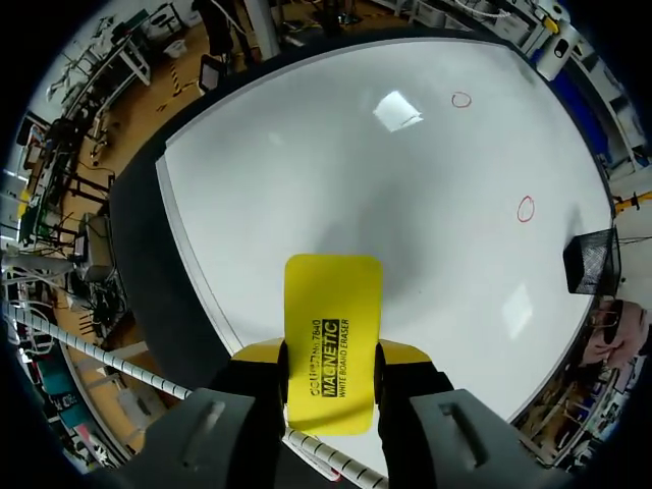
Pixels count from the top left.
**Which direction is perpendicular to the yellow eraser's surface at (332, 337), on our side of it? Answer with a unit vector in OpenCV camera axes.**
[0.00, -0.22, -0.98]

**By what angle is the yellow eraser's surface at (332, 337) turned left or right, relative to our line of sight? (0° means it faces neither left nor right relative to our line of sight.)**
2° right

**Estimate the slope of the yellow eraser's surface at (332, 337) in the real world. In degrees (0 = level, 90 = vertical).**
6°

